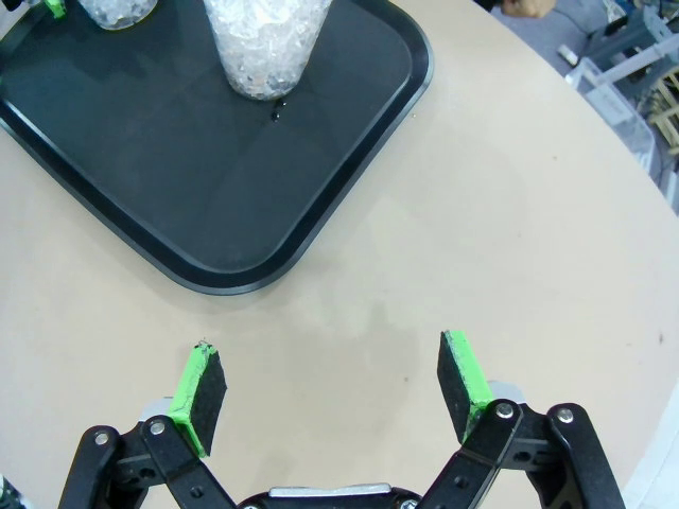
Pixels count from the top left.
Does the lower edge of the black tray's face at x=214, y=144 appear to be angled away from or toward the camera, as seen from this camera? toward the camera
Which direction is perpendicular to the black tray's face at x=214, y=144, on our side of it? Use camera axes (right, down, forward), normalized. x=0.19, y=-0.11, z=-0.98
